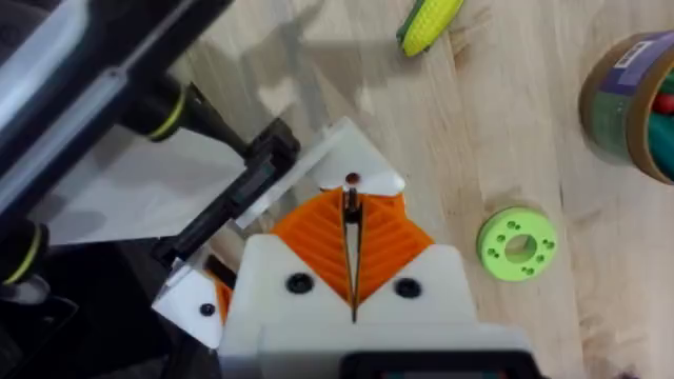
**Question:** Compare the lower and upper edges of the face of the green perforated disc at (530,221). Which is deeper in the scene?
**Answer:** lower

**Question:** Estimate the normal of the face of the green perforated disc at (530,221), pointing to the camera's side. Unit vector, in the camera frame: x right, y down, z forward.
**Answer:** x=0.05, y=0.32, z=-0.95

